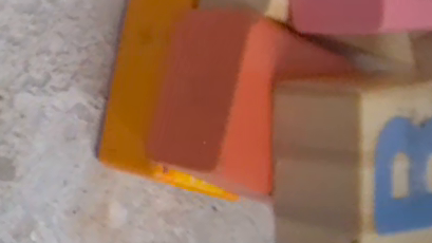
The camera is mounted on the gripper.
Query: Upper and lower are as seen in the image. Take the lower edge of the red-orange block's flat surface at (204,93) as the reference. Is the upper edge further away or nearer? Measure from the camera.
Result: Further away
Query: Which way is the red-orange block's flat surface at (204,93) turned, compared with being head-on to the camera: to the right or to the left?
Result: To the left
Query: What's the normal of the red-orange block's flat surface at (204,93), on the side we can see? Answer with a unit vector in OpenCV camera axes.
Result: [-0.57, -0.24, -0.79]
